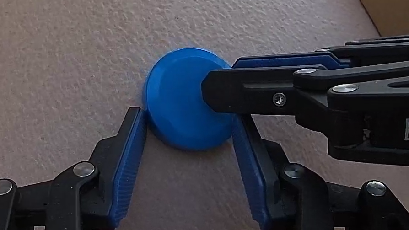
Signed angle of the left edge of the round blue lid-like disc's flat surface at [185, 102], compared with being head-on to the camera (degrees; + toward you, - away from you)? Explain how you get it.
Normal (right, down, forward): x=0.23, y=-0.07, z=-0.97
Result: 10
